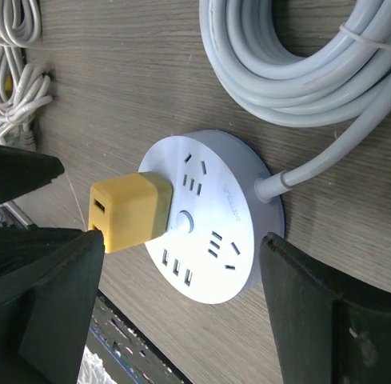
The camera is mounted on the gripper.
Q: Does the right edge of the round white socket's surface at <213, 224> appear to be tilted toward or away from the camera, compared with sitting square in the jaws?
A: Toward
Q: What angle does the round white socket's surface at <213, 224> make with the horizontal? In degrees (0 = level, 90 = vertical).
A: 0 degrees
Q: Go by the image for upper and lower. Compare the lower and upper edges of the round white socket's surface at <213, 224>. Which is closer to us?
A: Upper
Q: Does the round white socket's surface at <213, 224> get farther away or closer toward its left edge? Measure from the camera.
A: Farther away
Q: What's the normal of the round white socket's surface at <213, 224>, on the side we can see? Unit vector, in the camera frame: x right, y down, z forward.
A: x=-0.72, y=0.21, z=-0.66
